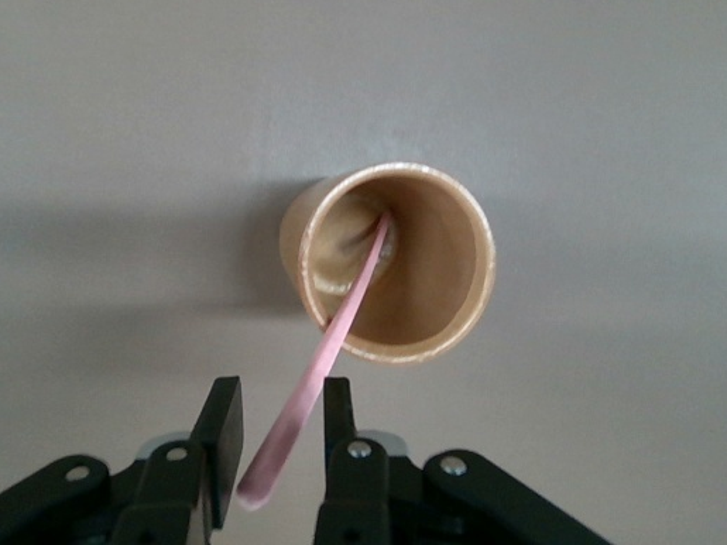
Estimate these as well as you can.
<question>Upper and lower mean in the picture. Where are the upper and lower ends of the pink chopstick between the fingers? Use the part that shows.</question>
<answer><394, 218> and <247, 509></answer>
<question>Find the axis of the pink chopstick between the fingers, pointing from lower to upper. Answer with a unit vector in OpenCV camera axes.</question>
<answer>x=0.16, y=-0.31, z=0.94</answer>
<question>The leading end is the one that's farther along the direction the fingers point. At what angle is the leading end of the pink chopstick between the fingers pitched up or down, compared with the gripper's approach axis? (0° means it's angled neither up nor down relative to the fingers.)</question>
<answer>Up by 5 degrees.</answer>
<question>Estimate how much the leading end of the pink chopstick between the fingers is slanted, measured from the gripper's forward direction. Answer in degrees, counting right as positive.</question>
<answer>15</answer>
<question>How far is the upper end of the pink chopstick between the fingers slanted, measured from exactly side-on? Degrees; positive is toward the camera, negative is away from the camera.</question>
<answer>-68</answer>
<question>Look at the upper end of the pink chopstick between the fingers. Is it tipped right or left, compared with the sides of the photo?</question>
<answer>Right.</answer>
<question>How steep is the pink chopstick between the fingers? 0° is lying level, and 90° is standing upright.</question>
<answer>66 degrees.</answer>
